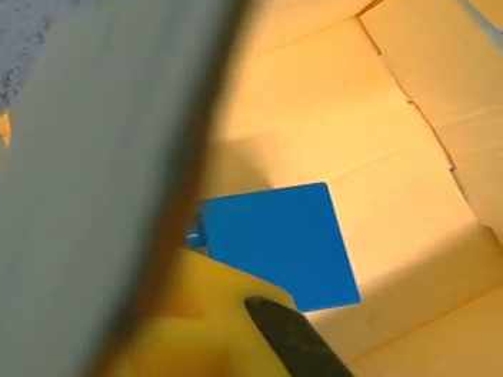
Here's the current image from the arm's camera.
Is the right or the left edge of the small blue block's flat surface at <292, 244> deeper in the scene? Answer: Right
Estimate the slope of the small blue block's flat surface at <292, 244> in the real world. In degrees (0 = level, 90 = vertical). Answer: 11 deg
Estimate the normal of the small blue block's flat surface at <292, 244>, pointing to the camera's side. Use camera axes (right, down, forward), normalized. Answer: [0.26, -0.17, -0.95]
